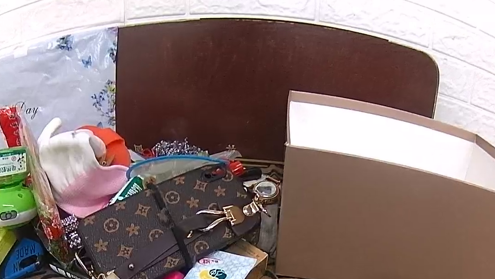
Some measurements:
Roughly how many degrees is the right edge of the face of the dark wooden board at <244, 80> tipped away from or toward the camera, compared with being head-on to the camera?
toward by 4°
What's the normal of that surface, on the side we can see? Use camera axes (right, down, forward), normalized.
[-0.05, 0.22, -0.97]
